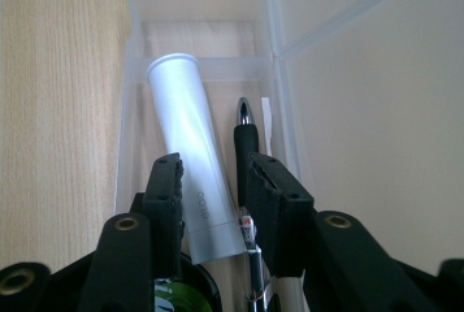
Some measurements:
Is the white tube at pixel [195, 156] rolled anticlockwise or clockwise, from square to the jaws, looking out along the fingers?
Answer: anticlockwise
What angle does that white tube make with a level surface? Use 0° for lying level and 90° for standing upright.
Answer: 6°
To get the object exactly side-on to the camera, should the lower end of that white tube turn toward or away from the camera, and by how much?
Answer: turn it away from the camera by 12°
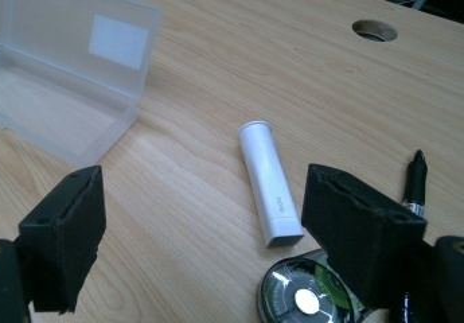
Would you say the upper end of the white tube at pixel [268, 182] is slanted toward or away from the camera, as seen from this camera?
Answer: away
